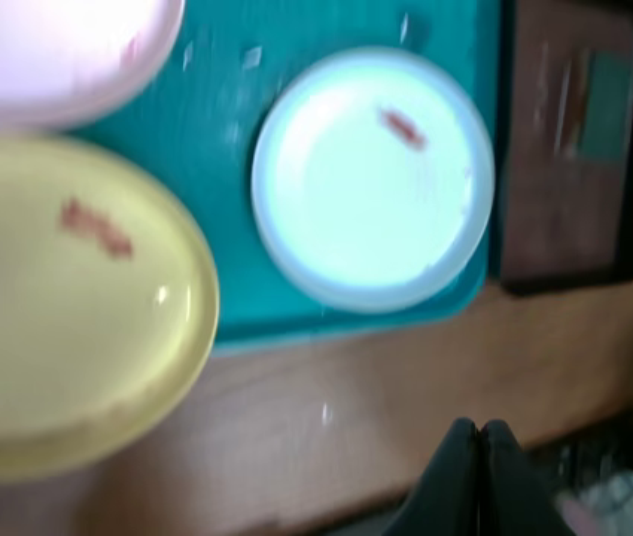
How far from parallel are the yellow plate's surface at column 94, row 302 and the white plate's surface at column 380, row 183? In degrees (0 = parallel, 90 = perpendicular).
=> 3°.
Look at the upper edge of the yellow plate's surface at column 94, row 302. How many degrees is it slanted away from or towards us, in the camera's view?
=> Towards us by 13°.
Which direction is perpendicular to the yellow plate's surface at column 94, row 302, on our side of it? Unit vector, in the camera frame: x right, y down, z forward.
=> [0.22, 0.16, -0.96]
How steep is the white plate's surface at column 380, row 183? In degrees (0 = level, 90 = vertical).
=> 1°.
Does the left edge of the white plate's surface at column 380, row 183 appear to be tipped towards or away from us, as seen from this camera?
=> Towards us.
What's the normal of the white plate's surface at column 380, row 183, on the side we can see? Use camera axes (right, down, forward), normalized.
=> [0.23, 0.22, -0.95]
